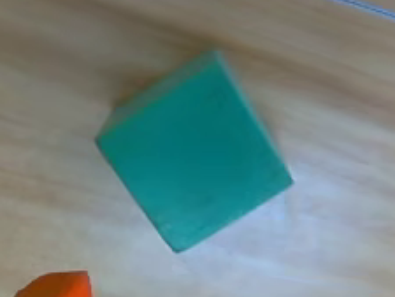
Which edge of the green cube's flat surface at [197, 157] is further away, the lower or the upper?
lower
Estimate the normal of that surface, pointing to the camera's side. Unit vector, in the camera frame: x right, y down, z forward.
[0.00, 0.22, -0.98]
